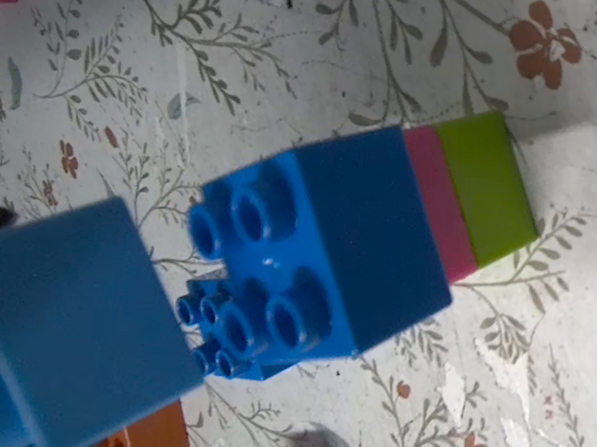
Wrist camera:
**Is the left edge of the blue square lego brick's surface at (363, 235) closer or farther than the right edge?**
Closer.

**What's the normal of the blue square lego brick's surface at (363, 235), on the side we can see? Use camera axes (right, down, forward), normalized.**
(0.42, -0.10, -0.90)

